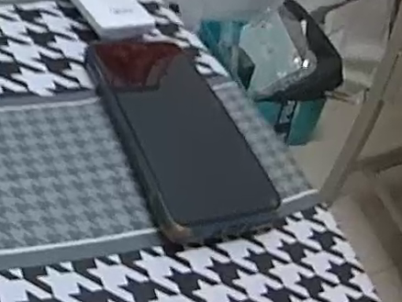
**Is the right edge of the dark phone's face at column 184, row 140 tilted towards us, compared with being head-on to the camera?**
nope

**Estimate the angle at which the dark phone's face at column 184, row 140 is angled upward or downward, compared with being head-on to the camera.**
51° up

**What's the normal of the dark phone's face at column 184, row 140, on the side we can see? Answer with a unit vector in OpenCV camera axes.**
[0.30, -0.74, -0.61]

